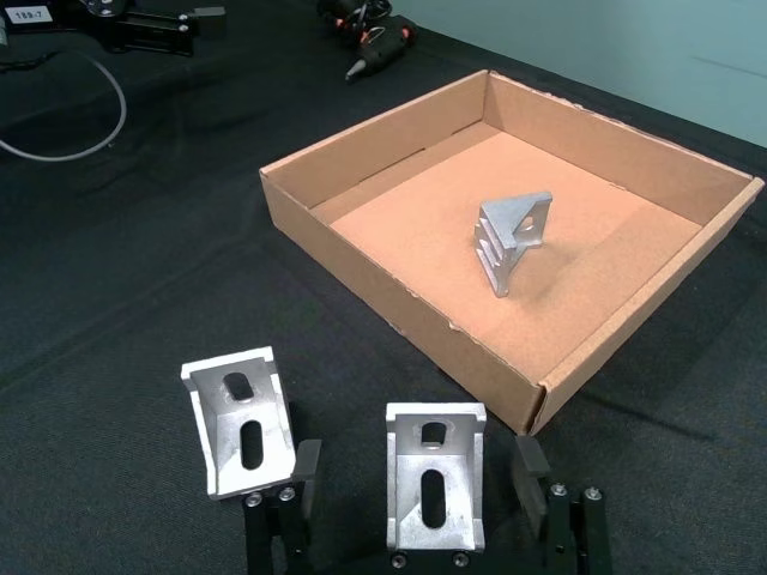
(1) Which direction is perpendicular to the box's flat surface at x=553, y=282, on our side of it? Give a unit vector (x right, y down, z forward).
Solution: [-0.01, -0.67, -0.74]
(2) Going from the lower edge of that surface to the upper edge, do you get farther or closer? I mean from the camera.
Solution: farther
